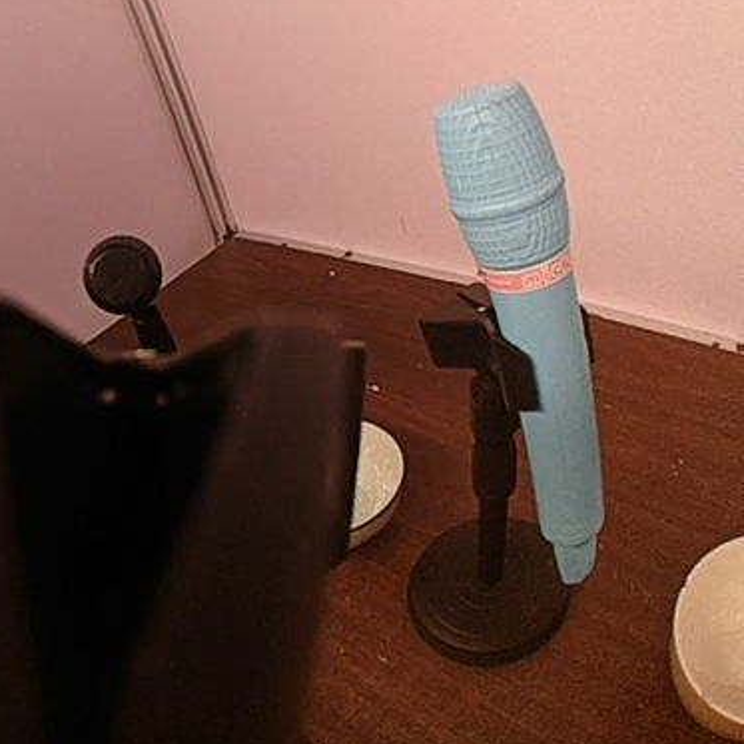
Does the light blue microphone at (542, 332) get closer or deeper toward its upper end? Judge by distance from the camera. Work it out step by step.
Ends: upper (471, 91); lower (579, 582)
Axis, lower to upper (right, down, forward): [-0.31, -0.81, -0.49]
Result: closer
